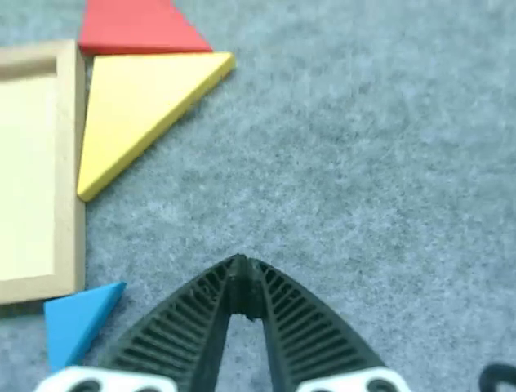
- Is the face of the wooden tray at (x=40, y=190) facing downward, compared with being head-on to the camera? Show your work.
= Normal (right, down, forward): (-0.10, -0.21, -0.97)
Result: nope
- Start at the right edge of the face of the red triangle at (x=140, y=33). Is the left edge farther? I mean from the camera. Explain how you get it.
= Normal (right, down, forward): (-0.08, -0.24, -0.97)
Result: yep
